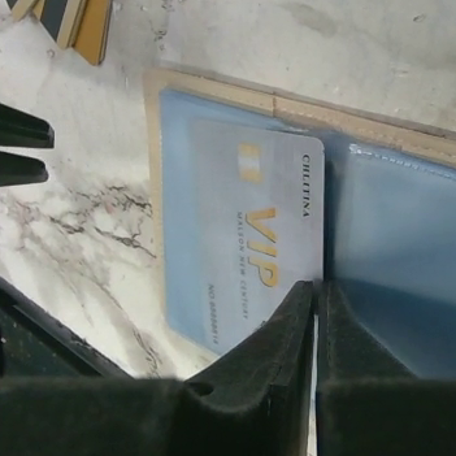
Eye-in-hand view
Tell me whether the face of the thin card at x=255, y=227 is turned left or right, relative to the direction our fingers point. left
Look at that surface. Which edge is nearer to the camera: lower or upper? upper
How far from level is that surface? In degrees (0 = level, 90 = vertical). 2 deg
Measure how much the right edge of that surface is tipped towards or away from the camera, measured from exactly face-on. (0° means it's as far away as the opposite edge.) towards by 46 deg
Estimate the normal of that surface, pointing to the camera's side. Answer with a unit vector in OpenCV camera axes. [-0.72, 0.27, -0.64]
